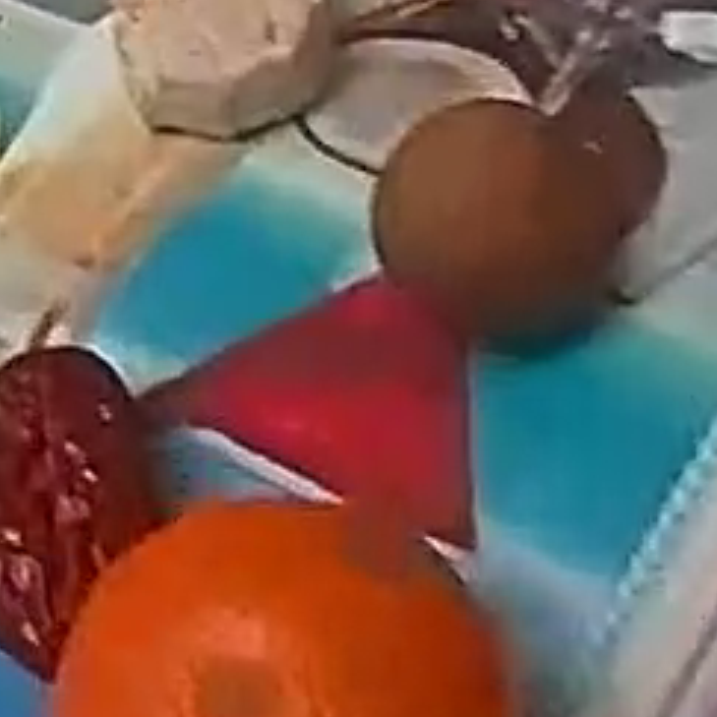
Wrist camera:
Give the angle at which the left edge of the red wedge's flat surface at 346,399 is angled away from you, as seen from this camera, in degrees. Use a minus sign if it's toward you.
9
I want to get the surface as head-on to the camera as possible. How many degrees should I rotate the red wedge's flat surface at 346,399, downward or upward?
Turn it downward by 32°
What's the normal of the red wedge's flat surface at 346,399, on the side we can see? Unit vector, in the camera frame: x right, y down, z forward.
x=-0.12, y=-0.54, z=-0.83
